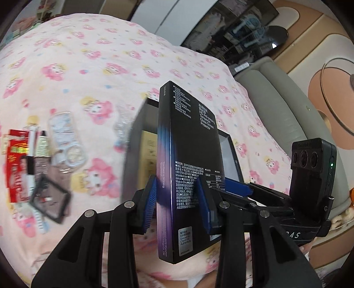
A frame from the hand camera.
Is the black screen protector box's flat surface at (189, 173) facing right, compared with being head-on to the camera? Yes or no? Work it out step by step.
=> Normal (right, down, forward): (0.67, -0.31, -0.67)
Result: Yes.
